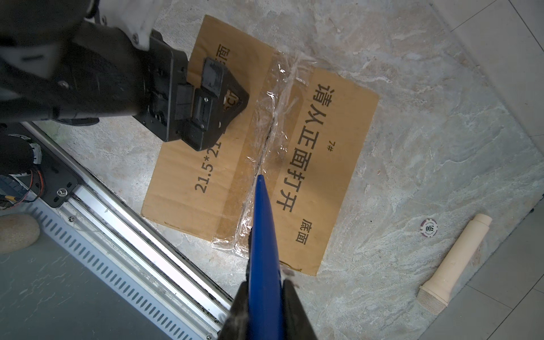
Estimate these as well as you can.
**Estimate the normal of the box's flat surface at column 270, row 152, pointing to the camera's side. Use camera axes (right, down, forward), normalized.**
(0.10, 0.02, -0.99)

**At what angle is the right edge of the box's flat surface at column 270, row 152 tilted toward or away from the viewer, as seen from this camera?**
5° away from the viewer

